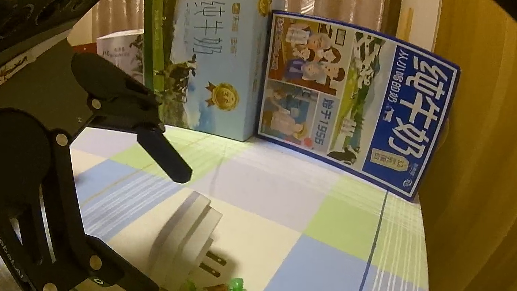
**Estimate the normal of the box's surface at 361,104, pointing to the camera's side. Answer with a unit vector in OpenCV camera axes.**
(-0.46, 0.26, -0.85)

